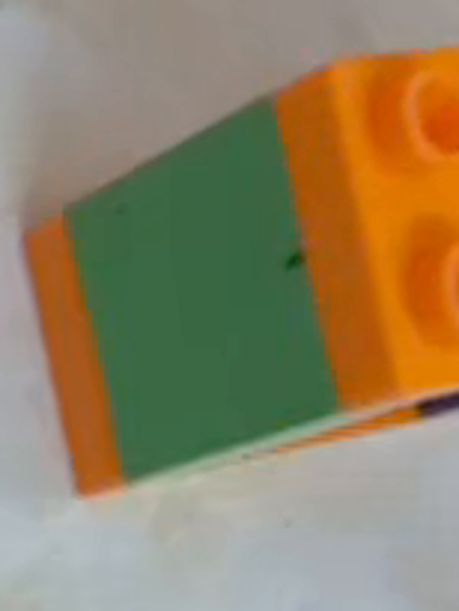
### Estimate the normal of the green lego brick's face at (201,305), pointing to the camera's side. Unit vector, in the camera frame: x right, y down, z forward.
x=-0.77, y=0.11, z=-0.63

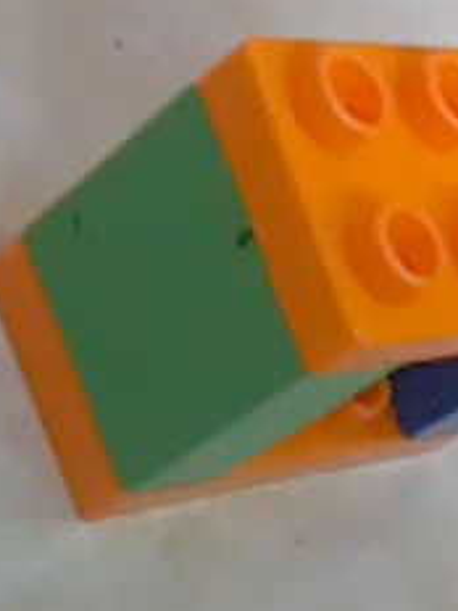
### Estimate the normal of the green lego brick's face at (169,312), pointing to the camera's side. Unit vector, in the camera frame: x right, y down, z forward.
x=-0.77, y=0.12, z=-0.62

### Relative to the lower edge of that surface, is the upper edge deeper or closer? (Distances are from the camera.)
Closer

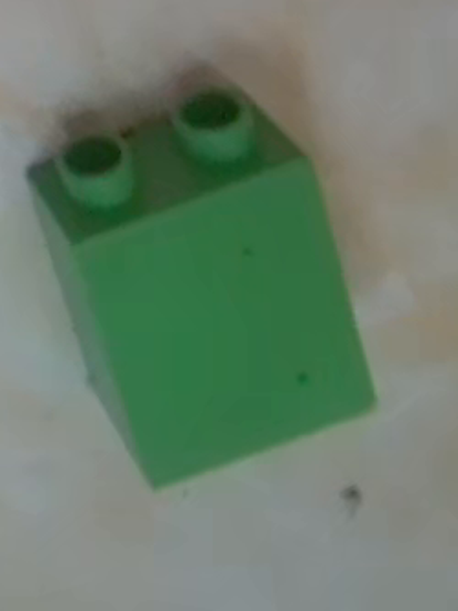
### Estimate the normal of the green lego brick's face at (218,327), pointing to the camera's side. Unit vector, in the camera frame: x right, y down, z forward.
x=0.43, y=0.57, z=-0.70

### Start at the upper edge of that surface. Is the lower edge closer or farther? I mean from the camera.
Farther

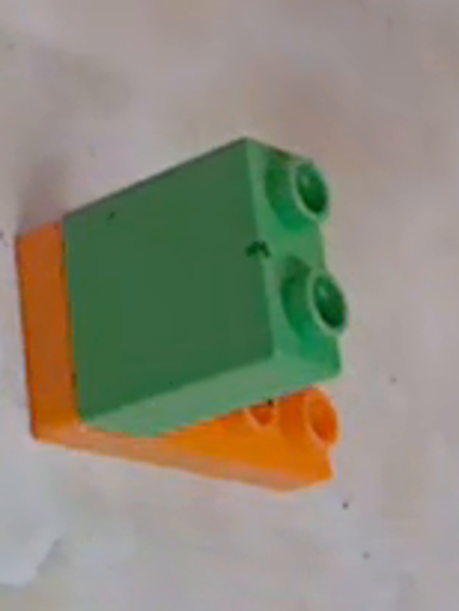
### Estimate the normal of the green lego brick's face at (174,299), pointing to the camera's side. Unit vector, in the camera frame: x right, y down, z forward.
x=-0.64, y=-0.11, z=-0.76

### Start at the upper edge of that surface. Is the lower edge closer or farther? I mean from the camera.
Closer

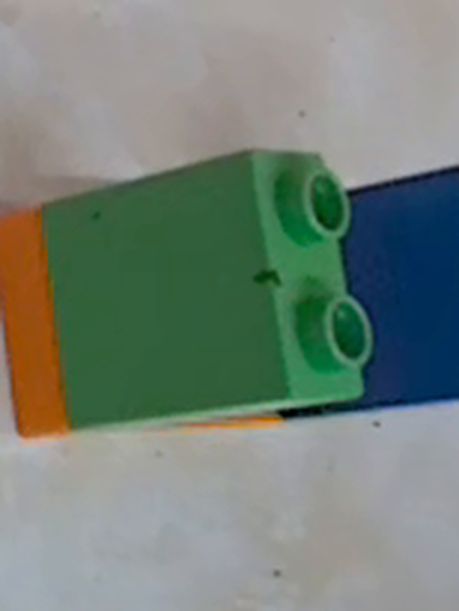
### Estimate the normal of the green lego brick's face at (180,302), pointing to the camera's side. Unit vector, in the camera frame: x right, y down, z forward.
x=-0.63, y=0.06, z=-0.78

